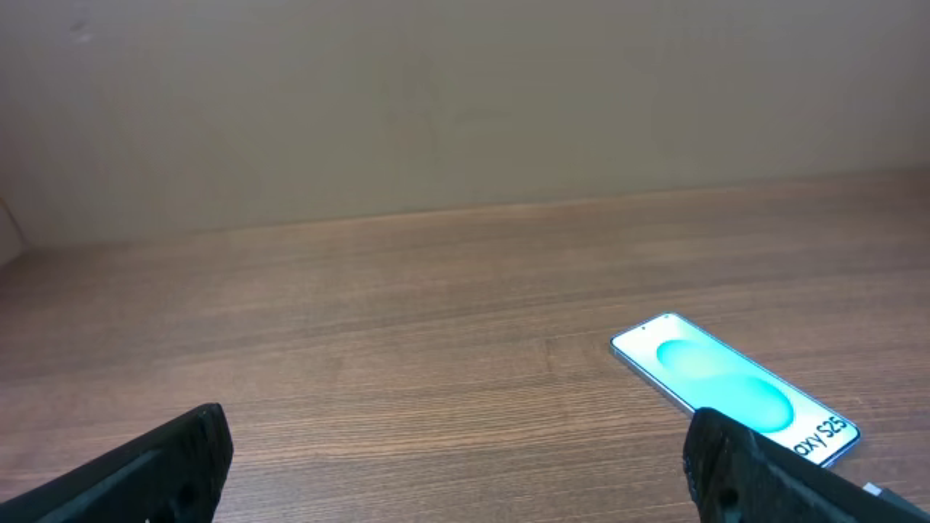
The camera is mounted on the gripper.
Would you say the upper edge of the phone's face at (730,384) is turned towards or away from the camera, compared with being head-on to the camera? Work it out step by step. Normal (right, down, forward): (-0.11, -0.84, -0.53)
Result: Away
